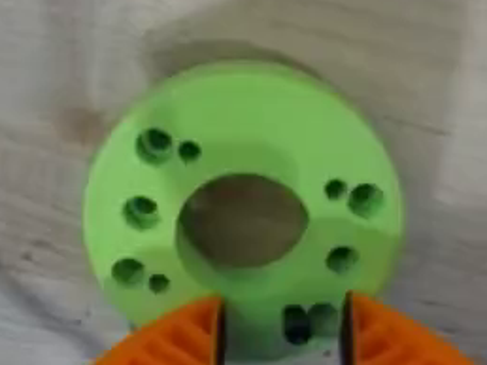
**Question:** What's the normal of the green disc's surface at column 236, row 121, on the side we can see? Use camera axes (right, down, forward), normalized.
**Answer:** [-0.01, 0.33, -0.94]

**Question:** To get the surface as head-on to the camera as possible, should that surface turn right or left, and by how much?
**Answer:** turn it 1 degree right

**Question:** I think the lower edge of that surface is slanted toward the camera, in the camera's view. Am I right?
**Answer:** no

